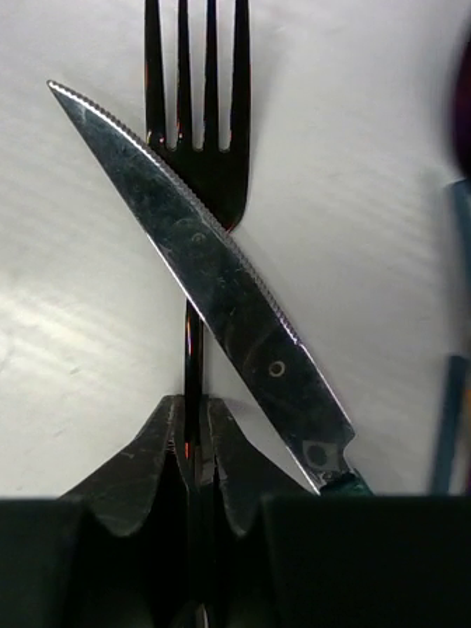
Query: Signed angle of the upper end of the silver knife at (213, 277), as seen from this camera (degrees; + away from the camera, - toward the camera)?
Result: -7
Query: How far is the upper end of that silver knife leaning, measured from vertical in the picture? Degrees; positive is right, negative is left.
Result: -35
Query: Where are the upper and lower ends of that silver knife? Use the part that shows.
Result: (65, 70) and (354, 476)
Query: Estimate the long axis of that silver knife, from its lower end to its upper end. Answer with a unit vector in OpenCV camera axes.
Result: [-0.57, -0.80, -0.18]
